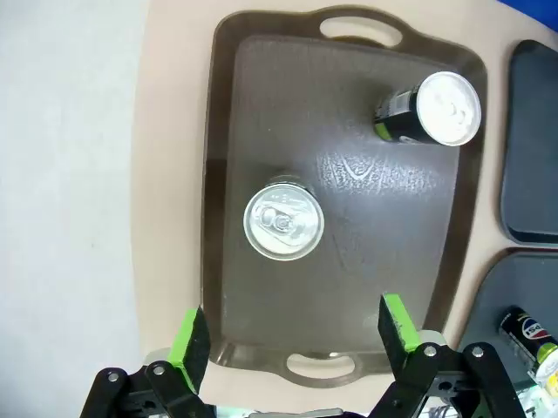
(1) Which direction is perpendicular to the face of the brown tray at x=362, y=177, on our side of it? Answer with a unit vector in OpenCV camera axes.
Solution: [-0.03, 0.21, -0.98]
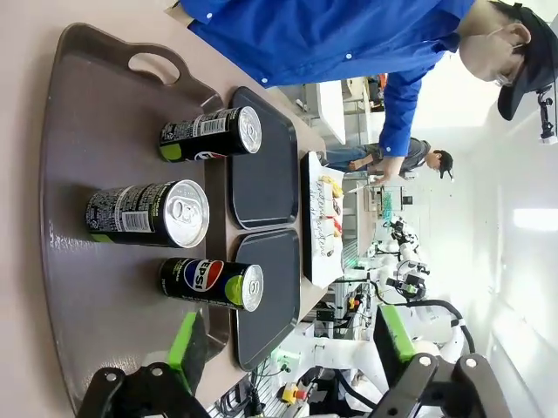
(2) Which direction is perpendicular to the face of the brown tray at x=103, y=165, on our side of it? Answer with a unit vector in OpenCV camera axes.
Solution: [0.92, -0.04, -0.39]
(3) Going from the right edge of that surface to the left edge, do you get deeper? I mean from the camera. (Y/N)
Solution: N
